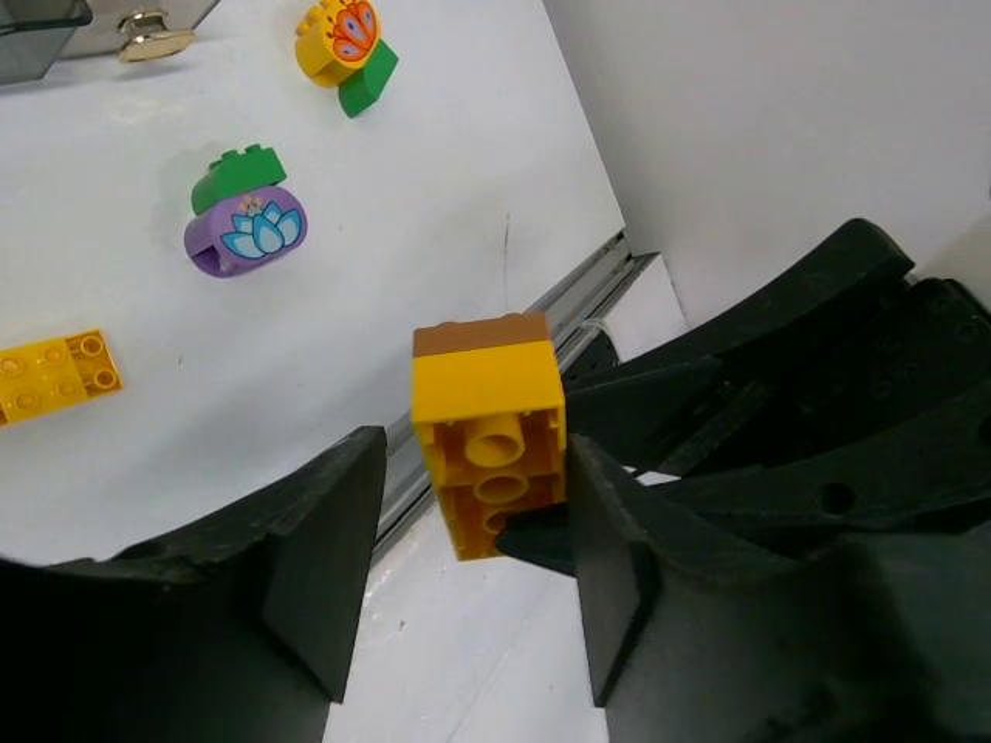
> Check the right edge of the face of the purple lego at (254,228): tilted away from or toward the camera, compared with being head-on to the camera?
Away
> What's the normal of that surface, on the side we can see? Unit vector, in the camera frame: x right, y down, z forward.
[0.75, -0.11, -0.66]
